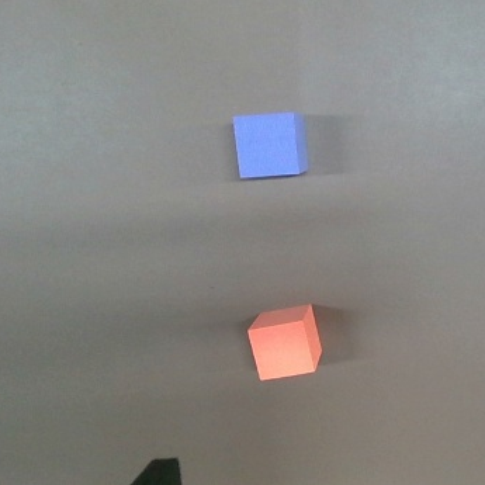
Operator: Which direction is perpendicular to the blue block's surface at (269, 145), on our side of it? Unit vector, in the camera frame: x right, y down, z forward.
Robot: (-0.24, 0.23, -0.94)
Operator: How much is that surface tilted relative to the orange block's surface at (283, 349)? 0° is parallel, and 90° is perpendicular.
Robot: 2°
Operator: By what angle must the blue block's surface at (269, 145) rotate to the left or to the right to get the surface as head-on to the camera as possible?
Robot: Turn it right by 12°
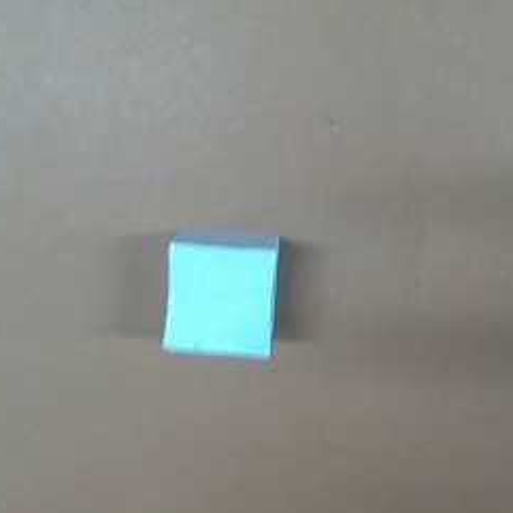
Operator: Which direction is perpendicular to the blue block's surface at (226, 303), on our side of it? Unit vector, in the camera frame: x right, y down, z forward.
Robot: (-0.03, 0.07, -1.00)
